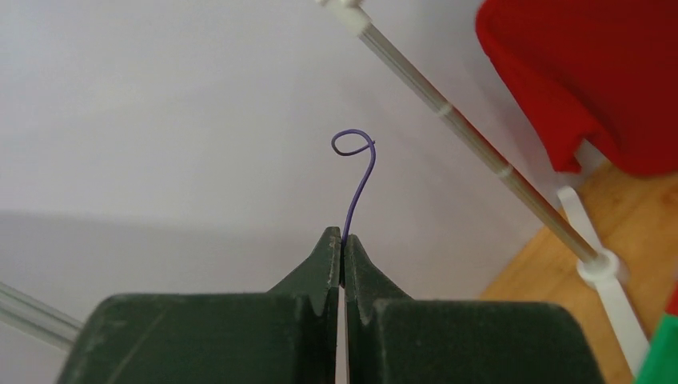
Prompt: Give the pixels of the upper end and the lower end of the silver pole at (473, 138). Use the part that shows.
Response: (364, 30) and (594, 260)

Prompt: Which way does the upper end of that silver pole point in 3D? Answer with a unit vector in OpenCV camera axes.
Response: x=-0.76, y=-0.60, z=-0.27

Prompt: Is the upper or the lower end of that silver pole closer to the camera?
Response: upper

